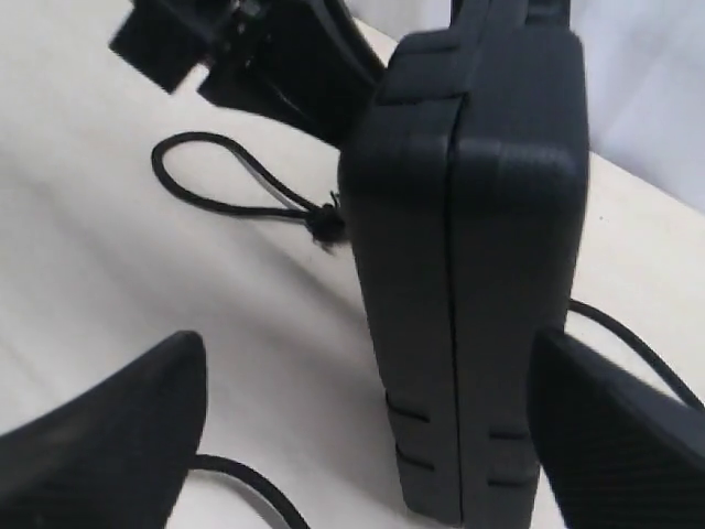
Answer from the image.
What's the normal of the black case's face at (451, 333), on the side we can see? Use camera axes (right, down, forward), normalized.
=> x=-0.28, y=0.71, z=-0.65
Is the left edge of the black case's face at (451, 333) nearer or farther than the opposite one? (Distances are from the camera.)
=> farther
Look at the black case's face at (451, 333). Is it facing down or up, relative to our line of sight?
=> down
